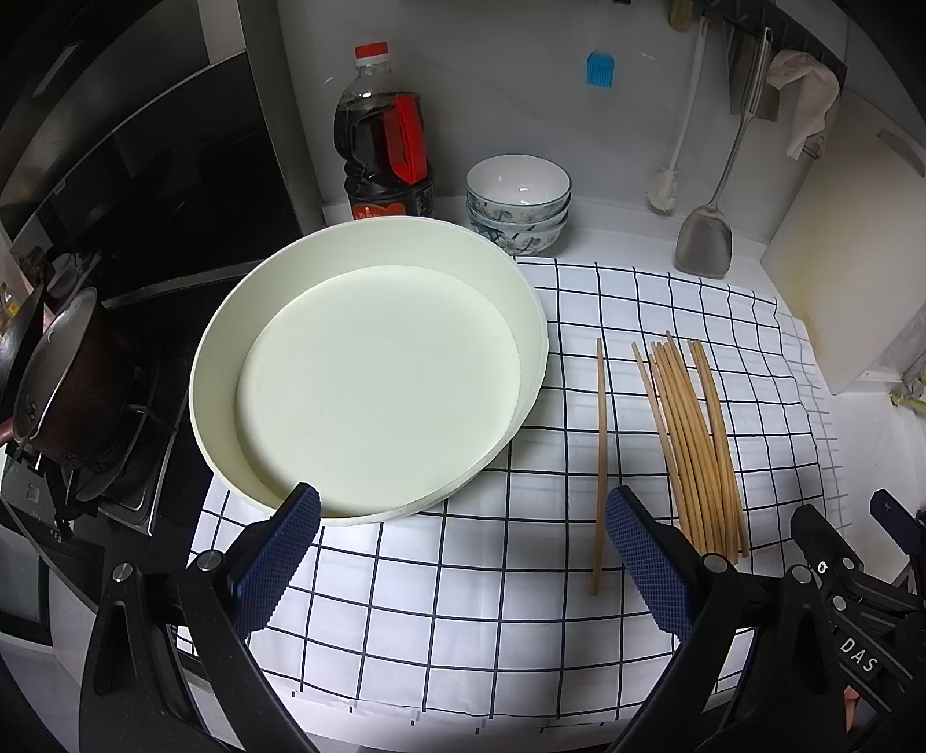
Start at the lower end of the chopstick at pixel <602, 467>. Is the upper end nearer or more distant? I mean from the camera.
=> More distant
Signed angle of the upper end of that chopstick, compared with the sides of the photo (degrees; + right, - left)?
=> 1
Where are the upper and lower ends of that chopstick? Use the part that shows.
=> <598, 338> and <593, 595>
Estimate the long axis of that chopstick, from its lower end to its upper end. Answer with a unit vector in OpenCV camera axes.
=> [0.16, -0.84, 0.52]
